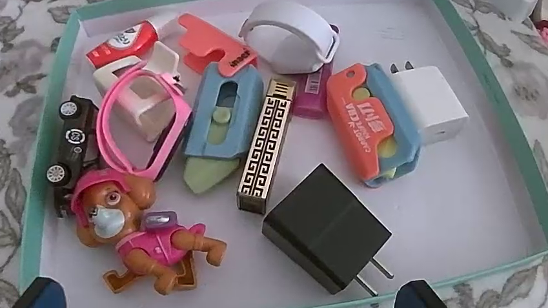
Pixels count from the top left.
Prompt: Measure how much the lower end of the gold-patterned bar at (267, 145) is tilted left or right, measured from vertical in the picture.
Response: Left by 15 deg

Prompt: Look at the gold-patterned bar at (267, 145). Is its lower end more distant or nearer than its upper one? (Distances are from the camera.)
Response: Nearer

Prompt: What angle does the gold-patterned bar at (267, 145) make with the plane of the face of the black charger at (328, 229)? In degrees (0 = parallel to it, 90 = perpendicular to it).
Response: 3 deg

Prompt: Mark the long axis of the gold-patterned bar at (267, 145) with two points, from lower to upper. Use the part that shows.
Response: (248, 212) and (284, 78)

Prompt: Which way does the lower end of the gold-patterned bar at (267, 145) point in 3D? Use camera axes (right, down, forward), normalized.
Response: (-0.22, 0.84, -0.49)

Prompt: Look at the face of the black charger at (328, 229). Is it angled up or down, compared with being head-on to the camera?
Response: Up

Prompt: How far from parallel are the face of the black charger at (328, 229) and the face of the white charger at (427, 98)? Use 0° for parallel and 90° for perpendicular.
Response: 4 deg

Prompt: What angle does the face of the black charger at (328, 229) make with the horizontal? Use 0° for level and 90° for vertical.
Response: 5 deg

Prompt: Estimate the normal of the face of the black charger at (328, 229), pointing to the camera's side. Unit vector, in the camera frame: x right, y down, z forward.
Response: (0.07, -0.44, -0.89)

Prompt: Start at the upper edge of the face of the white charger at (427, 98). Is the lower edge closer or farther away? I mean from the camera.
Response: Closer

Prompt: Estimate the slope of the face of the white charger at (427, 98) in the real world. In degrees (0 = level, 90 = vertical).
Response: 1 deg

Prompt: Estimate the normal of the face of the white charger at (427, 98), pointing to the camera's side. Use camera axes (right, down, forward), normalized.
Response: (0.04, -0.51, -0.86)

